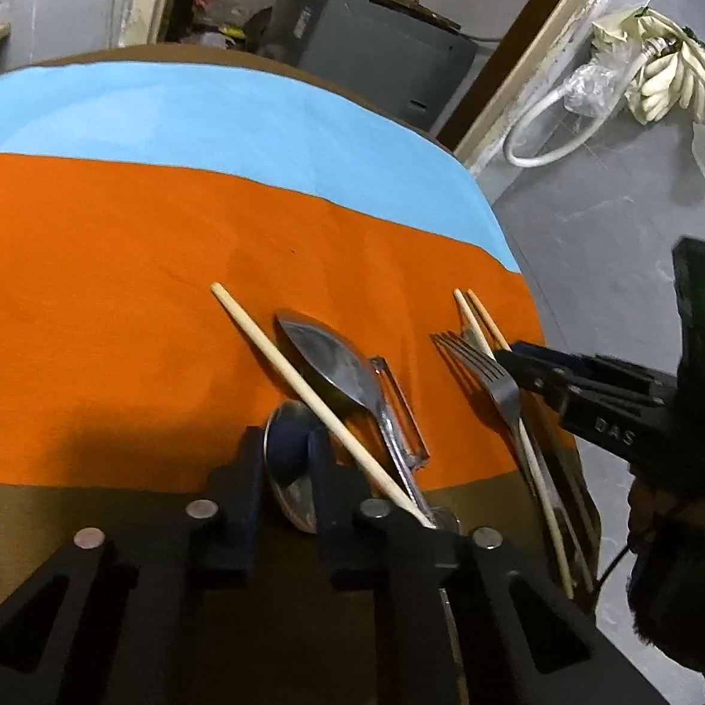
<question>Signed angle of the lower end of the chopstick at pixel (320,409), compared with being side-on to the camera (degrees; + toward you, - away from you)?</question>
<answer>4</answer>
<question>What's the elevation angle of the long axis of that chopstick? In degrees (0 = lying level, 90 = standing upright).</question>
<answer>7 degrees</answer>
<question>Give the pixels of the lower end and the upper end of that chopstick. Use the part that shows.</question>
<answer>(429,531) and (212,284)</answer>
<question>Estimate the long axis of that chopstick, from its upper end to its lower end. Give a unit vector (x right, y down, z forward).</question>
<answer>x=0.67, y=0.73, z=-0.11</answer>
